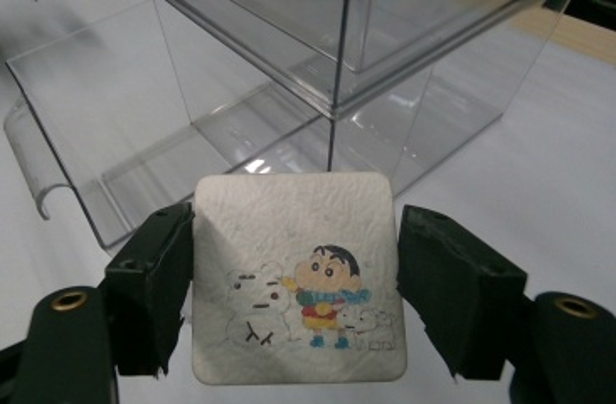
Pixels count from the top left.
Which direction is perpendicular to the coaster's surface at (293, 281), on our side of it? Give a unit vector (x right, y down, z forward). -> x=0.06, y=-0.35, z=-0.93
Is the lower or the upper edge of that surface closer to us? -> The lower edge
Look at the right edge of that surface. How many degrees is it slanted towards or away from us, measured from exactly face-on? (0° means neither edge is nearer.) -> Away from us by 2°
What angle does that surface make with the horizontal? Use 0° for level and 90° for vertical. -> 14°
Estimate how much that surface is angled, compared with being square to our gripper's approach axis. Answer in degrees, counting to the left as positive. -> 5
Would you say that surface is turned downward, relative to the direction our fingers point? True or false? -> False
